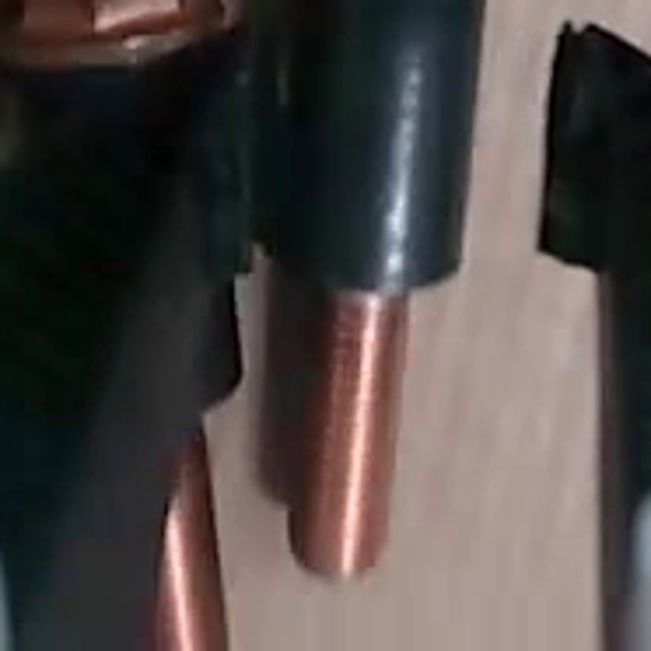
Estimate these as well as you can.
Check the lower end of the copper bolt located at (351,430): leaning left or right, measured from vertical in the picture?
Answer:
left
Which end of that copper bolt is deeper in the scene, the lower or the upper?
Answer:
lower
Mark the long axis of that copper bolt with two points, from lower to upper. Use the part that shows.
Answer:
(328,578) and (372,291)
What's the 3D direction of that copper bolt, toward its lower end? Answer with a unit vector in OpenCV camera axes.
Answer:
[-0.12, 0.83, 0.54]
